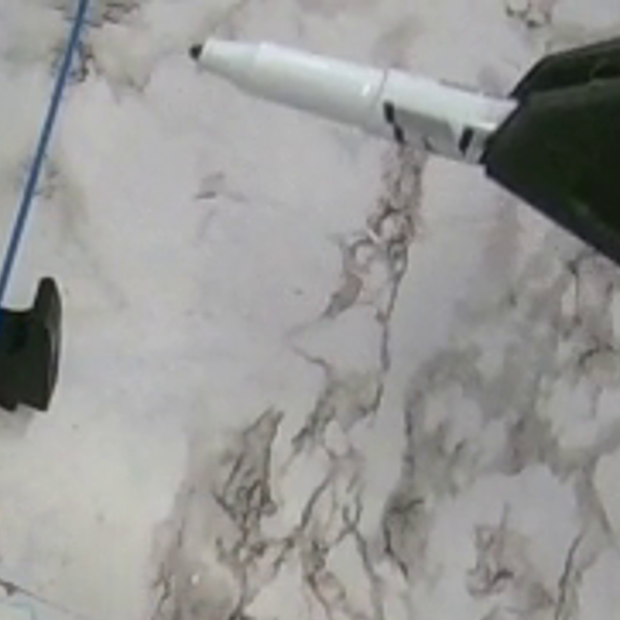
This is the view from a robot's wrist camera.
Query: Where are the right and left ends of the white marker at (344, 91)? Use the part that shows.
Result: (503, 134) and (193, 50)
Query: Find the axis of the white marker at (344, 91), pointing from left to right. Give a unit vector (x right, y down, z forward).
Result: (0.94, 0.33, 0.09)
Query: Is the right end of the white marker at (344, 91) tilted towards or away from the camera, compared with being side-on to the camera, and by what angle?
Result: away by 4°
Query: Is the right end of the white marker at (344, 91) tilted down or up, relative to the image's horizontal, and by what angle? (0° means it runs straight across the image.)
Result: down by 15°
